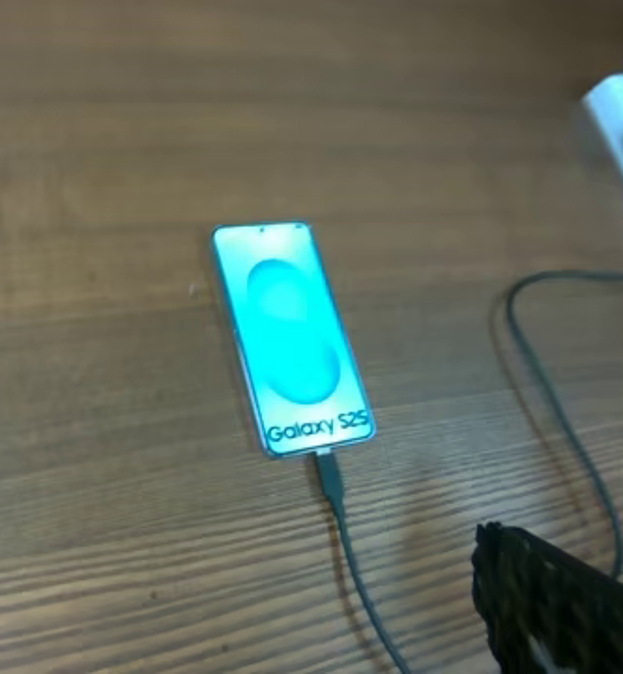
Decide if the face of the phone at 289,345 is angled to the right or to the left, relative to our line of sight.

To the right

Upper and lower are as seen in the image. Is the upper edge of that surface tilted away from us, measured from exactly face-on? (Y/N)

Y

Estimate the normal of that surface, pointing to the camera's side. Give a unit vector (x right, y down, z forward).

x=0.38, y=-0.38, z=-0.84

